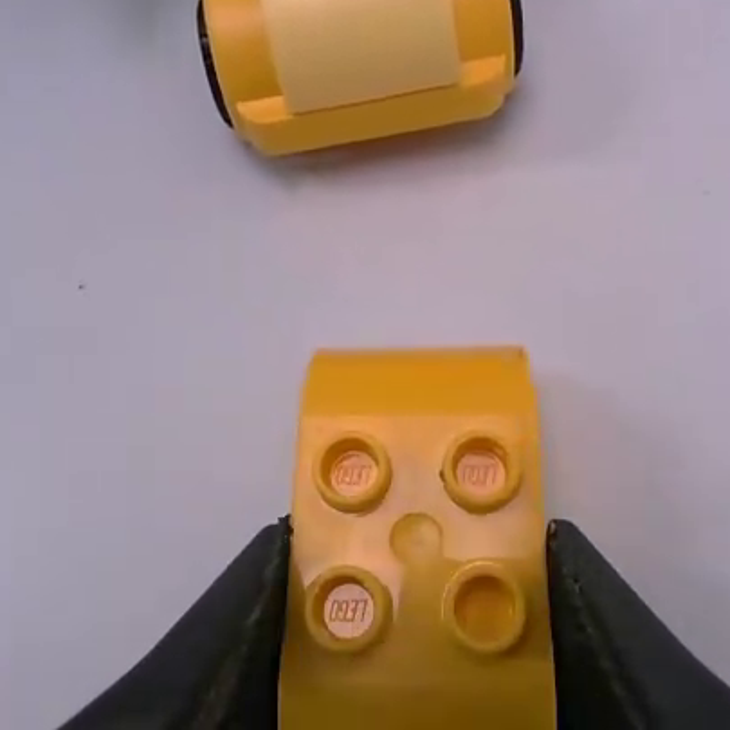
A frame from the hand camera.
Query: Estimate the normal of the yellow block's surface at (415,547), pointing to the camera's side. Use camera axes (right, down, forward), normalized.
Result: [-0.12, -0.29, -0.95]
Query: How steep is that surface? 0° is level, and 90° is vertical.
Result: 6 degrees.
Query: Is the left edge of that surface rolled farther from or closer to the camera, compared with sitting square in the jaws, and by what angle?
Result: Farther by 2 degrees.
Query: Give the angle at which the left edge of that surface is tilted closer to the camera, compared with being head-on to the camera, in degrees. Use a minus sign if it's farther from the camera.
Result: -3
